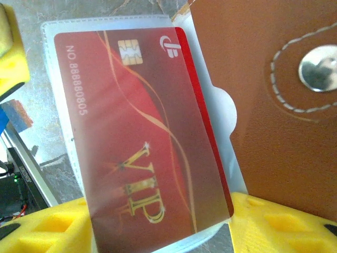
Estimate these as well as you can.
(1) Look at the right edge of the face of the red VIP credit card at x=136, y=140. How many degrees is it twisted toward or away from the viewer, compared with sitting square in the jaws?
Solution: 15 degrees away
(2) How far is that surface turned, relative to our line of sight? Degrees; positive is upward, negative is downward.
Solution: 6
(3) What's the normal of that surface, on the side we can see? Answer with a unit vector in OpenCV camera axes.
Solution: [0.24, -0.16, -0.96]
